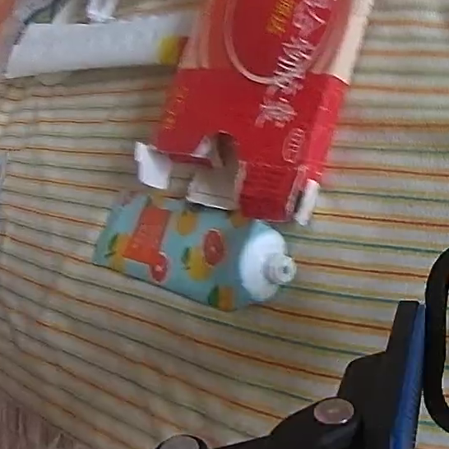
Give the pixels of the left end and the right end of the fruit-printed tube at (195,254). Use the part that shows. (99,225) and (293,279)
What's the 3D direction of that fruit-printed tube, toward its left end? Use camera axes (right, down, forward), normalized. [-0.72, -0.14, 0.68]
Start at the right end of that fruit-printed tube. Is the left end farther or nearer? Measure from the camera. Farther
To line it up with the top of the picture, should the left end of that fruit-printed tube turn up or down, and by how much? Turn it 16° down
